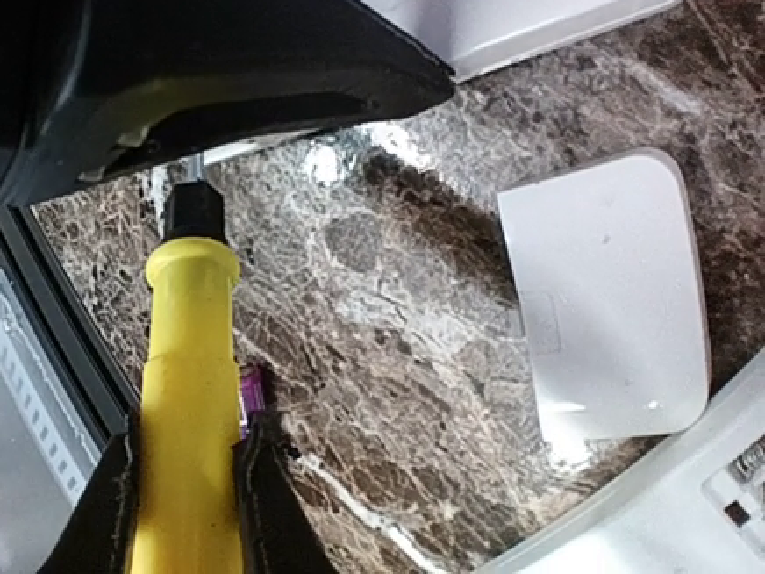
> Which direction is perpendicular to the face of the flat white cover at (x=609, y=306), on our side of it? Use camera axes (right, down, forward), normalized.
[-0.50, 0.27, -0.82]
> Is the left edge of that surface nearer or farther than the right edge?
farther
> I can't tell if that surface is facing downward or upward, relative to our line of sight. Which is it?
downward
